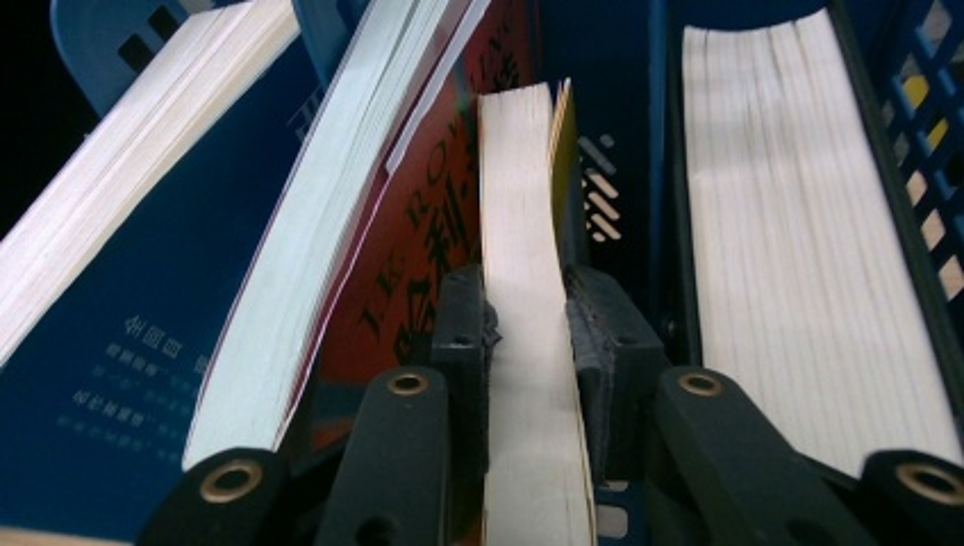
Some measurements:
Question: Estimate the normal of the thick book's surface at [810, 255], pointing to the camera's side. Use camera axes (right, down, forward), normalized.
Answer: x=-0.29, y=-0.58, z=-0.76

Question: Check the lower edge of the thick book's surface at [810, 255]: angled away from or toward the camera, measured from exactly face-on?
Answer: Toward.

